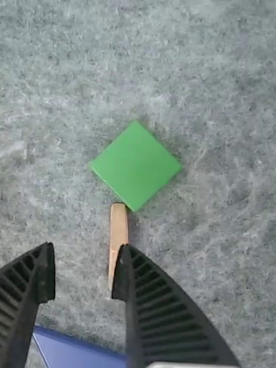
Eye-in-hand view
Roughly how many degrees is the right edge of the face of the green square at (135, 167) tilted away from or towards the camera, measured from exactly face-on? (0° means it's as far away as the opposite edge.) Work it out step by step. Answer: Normal (right, down, forward): x=0.08, y=-0.06, z=-1.00
Result: Away by 4 degrees
